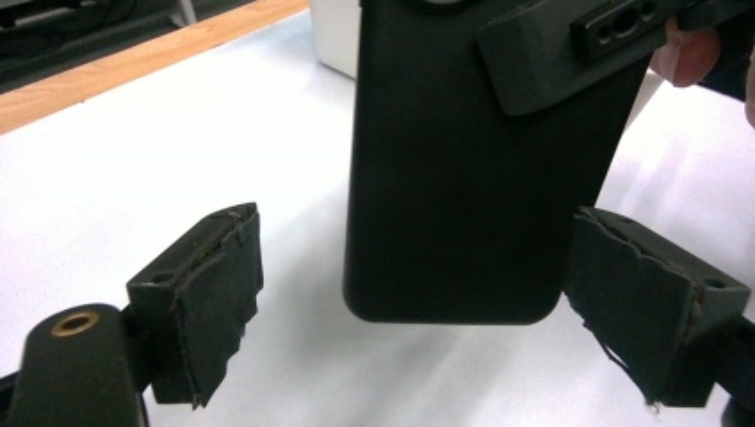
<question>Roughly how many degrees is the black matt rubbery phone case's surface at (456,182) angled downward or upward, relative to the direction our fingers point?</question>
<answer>down by 7°</answer>
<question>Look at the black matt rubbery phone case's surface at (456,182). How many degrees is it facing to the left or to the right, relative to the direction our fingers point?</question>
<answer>right by 1°</answer>
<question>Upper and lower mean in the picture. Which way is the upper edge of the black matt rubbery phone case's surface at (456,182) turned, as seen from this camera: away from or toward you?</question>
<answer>toward</answer>
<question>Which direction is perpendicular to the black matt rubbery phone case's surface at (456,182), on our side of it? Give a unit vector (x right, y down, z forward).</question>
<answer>x=0.02, y=0.43, z=-0.90</answer>
